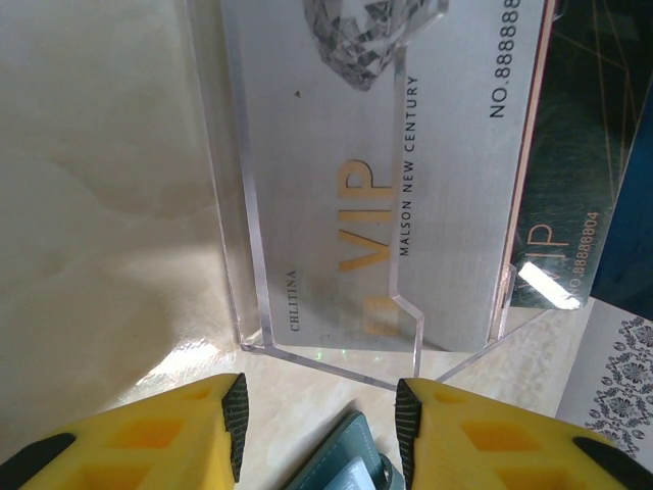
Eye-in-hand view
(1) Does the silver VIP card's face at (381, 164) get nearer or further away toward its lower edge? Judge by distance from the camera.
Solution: further away
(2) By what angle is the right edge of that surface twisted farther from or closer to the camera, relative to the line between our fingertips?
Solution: closer by 7°
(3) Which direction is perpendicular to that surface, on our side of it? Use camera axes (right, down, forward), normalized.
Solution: [-0.11, 0.39, -0.92]
